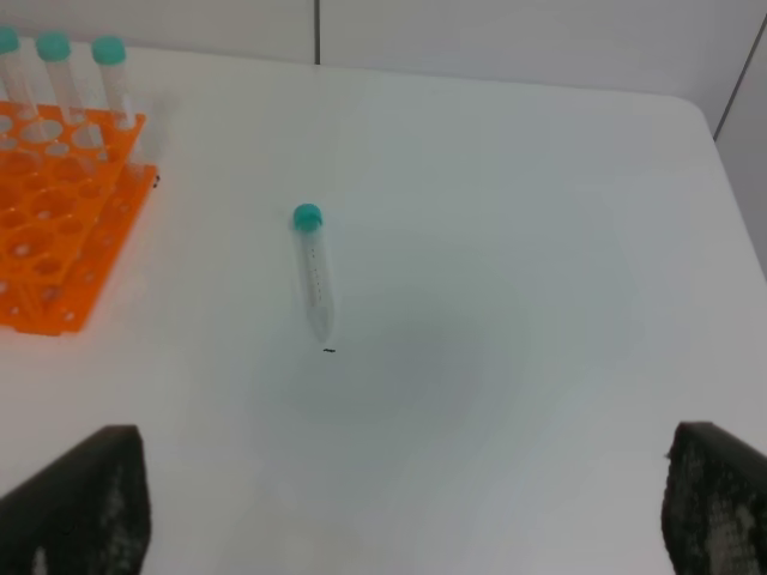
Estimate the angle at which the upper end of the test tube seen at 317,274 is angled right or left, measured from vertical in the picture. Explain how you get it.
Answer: Ends: upper 307,203; lower 326,345
Result: Left by 8 degrees
